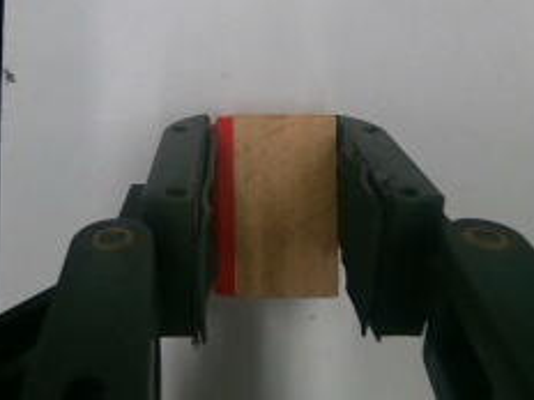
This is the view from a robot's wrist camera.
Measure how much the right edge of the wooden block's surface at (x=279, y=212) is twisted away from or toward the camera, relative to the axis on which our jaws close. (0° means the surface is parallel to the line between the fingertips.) 1 degree toward the camera
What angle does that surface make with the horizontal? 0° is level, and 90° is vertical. 5 degrees
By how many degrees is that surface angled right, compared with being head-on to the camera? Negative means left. 5
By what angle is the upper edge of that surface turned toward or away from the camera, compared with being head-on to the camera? 13 degrees toward the camera
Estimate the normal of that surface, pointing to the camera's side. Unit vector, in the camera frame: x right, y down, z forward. (0.06, 0.20, -0.98)
